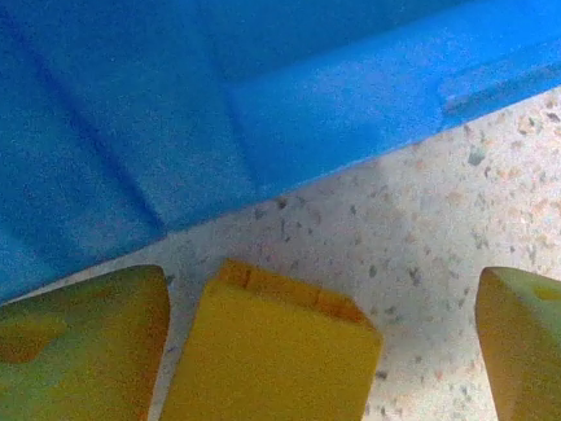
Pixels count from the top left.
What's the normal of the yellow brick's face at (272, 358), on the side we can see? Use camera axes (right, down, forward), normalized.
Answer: (0.10, 0.01, -1.00)
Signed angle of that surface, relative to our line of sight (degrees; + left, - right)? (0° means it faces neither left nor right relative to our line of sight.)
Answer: -5
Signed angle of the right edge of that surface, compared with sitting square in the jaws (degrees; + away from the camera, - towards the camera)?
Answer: 10
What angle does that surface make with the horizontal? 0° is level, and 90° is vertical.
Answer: 5 degrees
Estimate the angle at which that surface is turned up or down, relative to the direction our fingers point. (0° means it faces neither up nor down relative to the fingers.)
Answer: 38 degrees up
